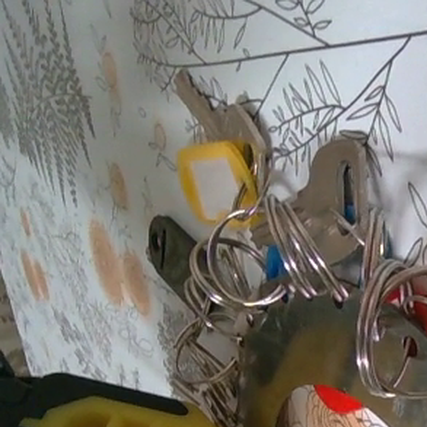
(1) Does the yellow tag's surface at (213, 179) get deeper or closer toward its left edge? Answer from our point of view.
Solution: Deeper
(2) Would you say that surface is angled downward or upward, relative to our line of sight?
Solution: Downward
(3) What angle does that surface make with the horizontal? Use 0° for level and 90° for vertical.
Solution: 10 degrees
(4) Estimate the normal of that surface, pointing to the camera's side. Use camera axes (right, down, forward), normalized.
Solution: x=-0.88, y=0.30, z=-0.37
